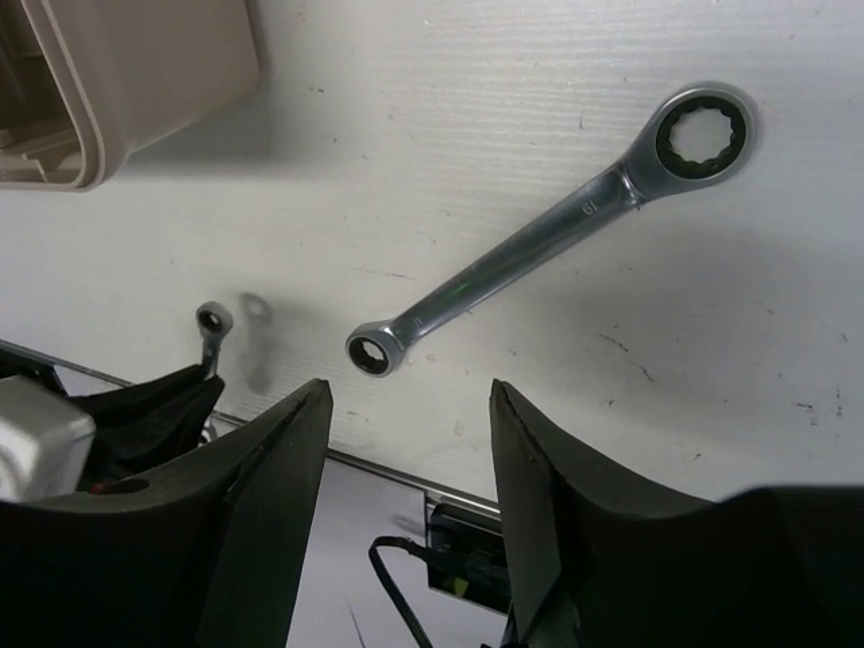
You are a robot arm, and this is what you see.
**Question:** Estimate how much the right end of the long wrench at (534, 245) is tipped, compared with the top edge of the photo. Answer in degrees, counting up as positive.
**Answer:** 33

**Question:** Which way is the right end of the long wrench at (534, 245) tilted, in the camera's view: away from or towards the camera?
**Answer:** towards the camera

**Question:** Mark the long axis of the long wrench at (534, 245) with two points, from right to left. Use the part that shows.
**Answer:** (753, 102) and (353, 364)

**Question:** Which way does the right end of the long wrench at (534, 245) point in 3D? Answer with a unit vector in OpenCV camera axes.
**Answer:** (0.66, -0.42, -0.63)

